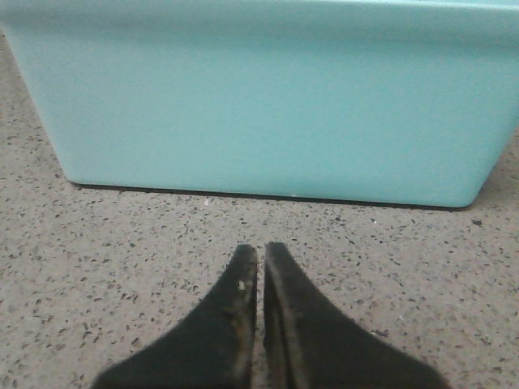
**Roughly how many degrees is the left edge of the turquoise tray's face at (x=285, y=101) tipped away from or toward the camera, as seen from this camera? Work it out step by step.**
Normal (right, down, forward): [-0.07, 0.69, -0.72]
Result: away by 1 degree

